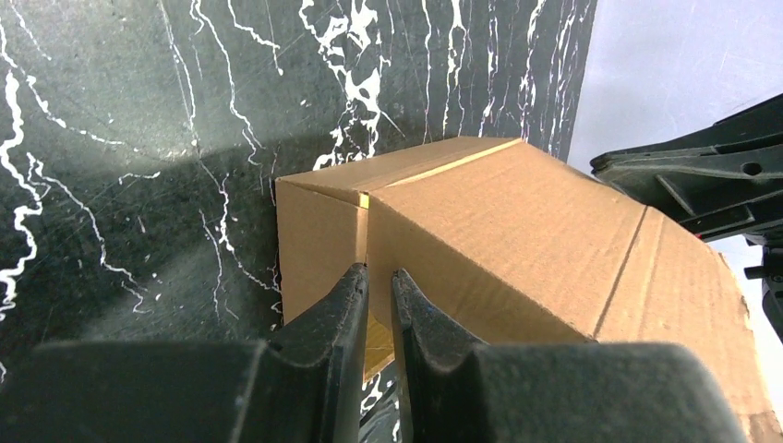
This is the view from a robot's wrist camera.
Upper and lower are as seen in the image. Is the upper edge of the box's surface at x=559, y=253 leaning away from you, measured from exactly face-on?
Yep
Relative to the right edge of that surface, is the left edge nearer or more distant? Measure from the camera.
Nearer
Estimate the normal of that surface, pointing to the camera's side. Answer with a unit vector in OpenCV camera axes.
[0.31, -0.81, -0.50]
